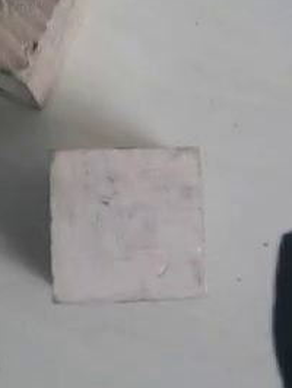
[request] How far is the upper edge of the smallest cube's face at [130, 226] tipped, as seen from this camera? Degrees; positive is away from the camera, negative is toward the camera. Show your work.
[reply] Normal (right, down, forward): [0.08, -0.10, -0.99]
Result: 3
